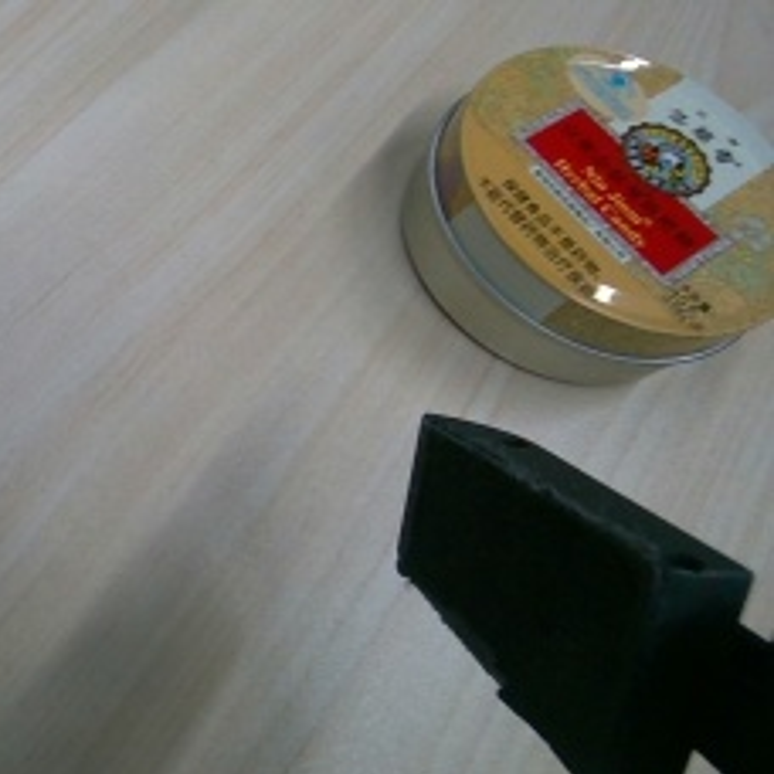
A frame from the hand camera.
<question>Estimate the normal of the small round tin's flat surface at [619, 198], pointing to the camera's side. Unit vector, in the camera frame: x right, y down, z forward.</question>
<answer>[0.46, -0.40, -0.80]</answer>
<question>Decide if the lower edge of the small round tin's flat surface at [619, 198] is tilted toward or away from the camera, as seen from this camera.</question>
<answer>toward the camera</answer>
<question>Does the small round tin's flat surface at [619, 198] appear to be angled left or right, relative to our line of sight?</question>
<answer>right</answer>
